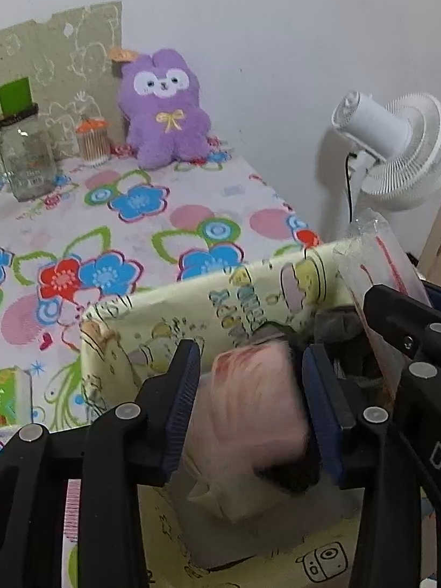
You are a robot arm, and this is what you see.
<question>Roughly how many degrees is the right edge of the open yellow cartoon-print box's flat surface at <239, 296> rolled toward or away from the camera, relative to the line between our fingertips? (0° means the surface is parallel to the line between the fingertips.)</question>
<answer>22 deg away</answer>
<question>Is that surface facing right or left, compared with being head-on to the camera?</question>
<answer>right</answer>
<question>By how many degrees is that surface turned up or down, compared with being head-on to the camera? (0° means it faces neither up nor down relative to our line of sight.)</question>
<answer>39 deg down</answer>
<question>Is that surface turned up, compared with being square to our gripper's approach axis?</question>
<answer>no</answer>
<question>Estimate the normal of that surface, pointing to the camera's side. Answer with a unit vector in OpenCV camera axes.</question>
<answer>(0.32, 0.59, -0.74)</answer>
